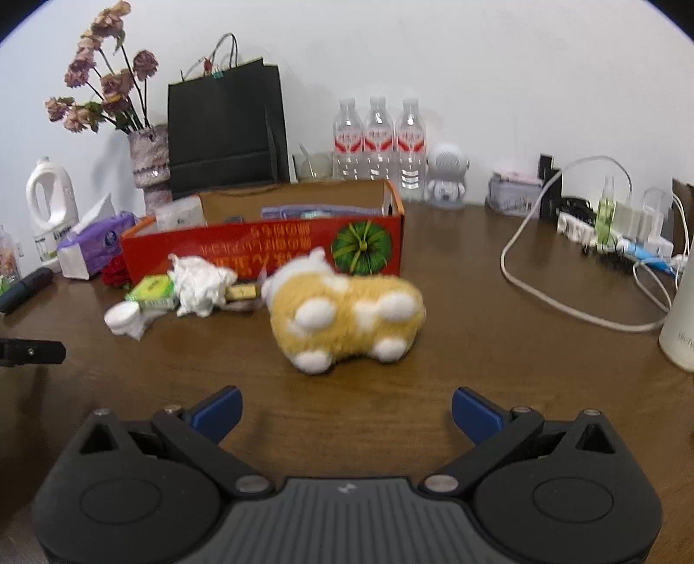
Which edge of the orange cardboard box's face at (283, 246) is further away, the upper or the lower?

The lower edge.

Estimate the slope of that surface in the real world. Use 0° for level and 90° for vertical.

87 degrees.

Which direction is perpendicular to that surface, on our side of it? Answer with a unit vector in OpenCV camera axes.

x=-0.04, y=0.49, z=-0.87

